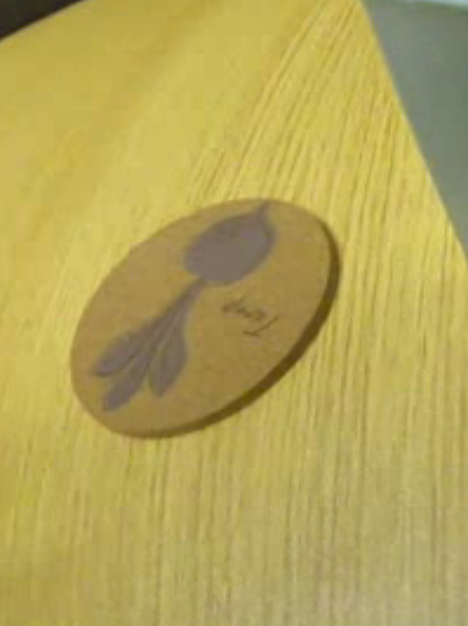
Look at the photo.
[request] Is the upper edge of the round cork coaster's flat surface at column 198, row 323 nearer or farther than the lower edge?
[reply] farther
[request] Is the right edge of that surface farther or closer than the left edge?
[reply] closer
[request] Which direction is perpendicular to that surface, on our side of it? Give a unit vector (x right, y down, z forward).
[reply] (-0.45, -0.53, -0.72)
